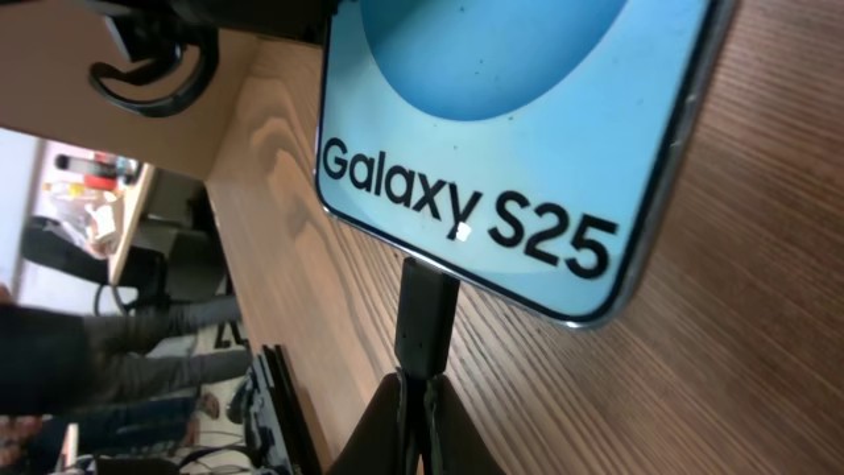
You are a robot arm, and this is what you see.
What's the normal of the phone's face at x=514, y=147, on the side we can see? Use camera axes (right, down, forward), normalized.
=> x=-0.66, y=0.14, z=-0.74
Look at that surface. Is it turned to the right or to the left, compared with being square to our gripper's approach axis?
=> left
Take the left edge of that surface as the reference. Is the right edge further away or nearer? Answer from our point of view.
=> nearer
